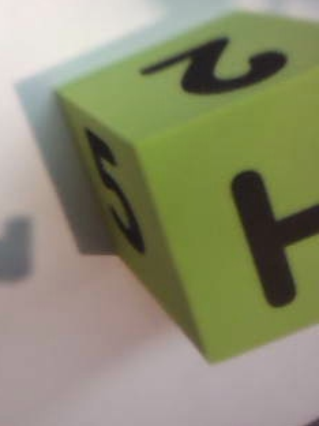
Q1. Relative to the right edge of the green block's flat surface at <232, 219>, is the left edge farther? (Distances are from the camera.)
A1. no

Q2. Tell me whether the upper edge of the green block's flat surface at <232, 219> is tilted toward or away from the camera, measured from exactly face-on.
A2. toward

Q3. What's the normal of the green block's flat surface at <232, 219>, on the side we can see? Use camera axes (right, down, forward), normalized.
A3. (0.38, 0.43, -0.82)

